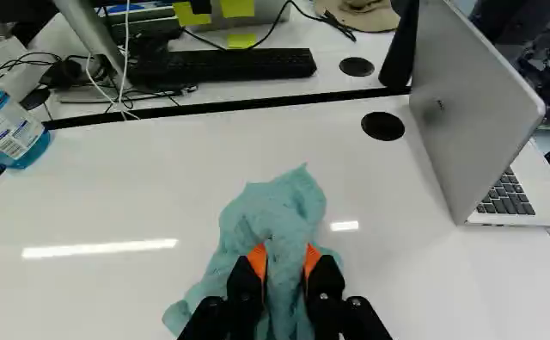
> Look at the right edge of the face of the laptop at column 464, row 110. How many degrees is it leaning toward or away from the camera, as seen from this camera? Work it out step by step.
Normal (right, down, forward): x=-0.91, y=0.23, z=0.34
Result: 67 degrees toward.
